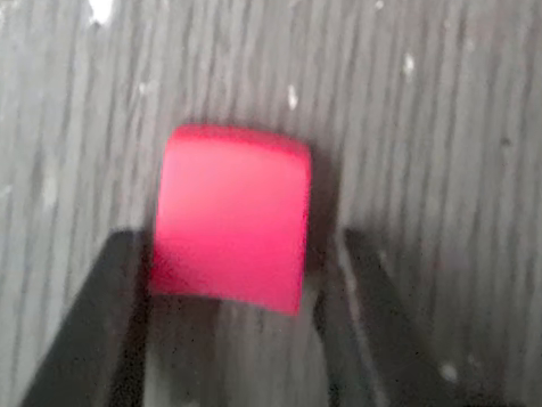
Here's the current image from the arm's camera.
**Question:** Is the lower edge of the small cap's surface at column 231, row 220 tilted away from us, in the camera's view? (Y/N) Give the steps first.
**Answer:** Normal (right, down, forward): [-0.07, 0.37, -0.93]
Result: Y

